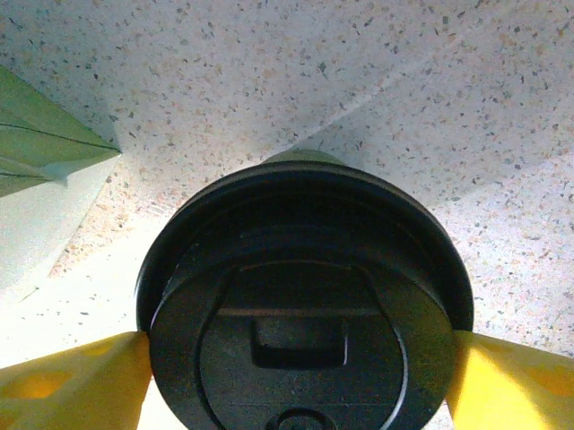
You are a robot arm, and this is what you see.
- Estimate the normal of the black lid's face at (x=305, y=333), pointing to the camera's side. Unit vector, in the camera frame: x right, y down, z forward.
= (-0.04, 0.34, -0.94)
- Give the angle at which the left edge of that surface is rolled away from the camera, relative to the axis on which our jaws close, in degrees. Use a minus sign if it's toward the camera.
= 2
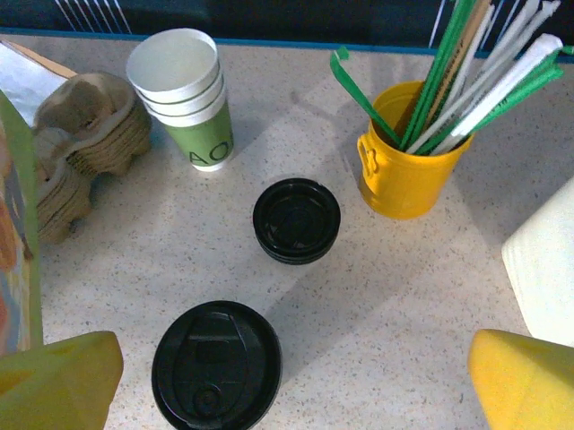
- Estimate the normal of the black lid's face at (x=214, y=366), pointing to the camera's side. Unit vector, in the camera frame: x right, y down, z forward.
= (-0.11, -0.47, -0.88)
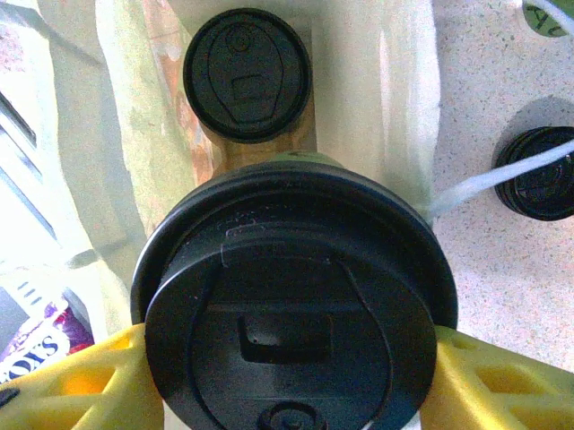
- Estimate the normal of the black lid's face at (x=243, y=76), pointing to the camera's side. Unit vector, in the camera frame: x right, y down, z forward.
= (0.02, 0.20, -0.98)
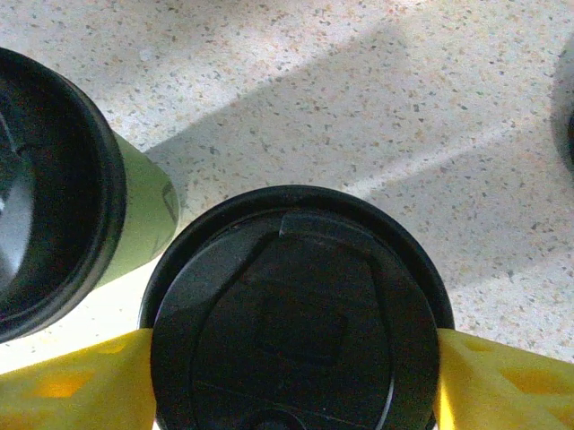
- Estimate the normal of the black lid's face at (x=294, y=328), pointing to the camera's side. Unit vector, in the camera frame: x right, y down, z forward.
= (-0.02, 0.00, -1.00)
